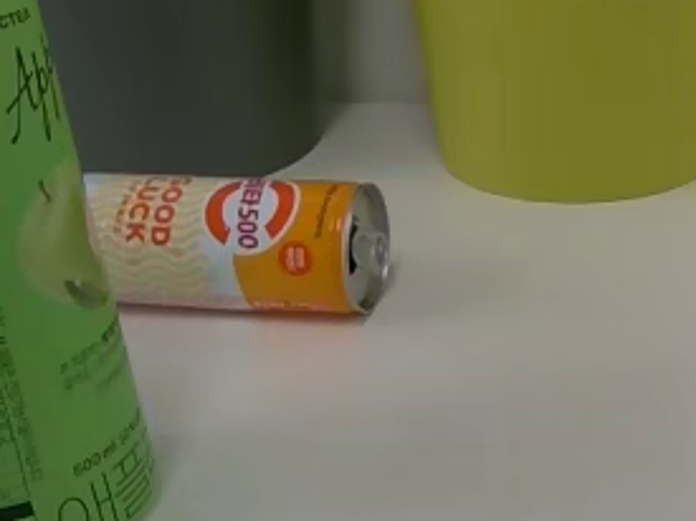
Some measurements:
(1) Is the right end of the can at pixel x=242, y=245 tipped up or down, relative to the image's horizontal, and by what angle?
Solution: down by 4°
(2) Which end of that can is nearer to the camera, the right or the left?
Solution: right
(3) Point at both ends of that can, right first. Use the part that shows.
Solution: x=389, y=256 and x=80, y=233
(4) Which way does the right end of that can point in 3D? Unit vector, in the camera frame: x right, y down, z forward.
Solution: (0.95, 0.07, -0.31)
